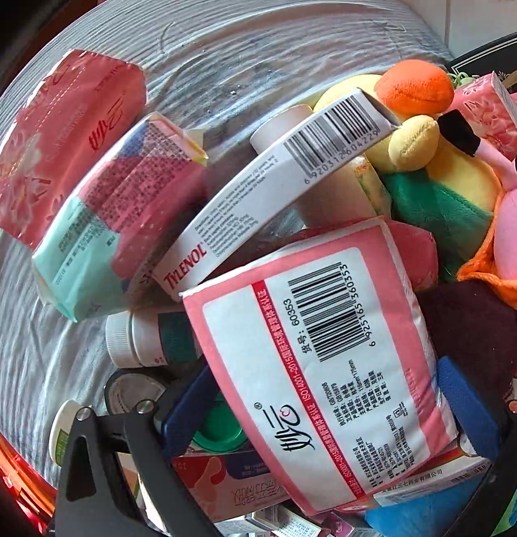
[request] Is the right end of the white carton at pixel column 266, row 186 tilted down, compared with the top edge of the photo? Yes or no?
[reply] No
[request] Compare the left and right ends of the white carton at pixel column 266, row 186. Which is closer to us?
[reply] The right end
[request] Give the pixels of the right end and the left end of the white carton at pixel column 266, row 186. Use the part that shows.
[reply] column 385, row 102 and column 163, row 288
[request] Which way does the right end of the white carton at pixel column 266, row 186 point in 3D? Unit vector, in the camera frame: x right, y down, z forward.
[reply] x=0.70, y=-0.53, z=-0.48
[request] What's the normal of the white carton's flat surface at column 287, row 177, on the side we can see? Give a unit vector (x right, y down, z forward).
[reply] x=-0.29, y=0.41, z=-0.86
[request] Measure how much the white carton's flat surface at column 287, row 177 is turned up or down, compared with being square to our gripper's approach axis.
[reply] Down by 11 degrees
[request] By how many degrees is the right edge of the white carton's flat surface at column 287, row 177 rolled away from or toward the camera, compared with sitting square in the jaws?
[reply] Toward the camera by 3 degrees
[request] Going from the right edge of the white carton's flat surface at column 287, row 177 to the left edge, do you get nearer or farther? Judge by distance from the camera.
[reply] Farther
